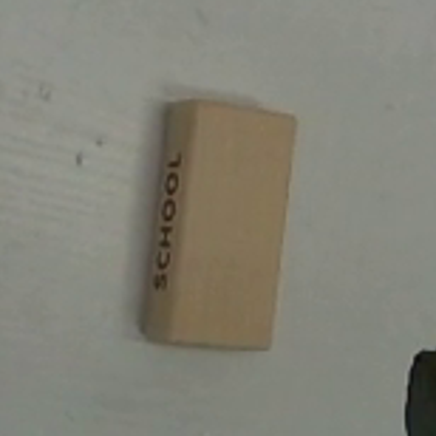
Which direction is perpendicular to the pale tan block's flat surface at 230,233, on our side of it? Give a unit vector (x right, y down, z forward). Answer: x=0.47, y=0.01, z=-0.88
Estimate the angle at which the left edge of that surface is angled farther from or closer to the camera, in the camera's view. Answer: 29° closer
